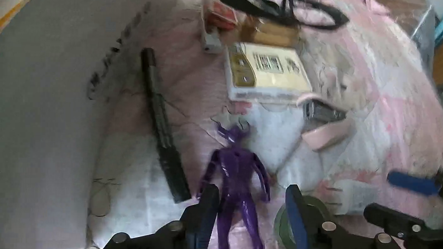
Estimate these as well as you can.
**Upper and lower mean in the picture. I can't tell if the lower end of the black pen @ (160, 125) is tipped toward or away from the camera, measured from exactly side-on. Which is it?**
Toward.

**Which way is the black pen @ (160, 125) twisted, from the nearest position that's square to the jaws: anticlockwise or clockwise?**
Anticlockwise.

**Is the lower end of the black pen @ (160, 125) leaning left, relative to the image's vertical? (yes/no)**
No.

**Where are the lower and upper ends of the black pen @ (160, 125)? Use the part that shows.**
(184, 201) and (146, 47)

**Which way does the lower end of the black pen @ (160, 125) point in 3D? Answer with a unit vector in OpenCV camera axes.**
(0.35, 0.86, -0.36)

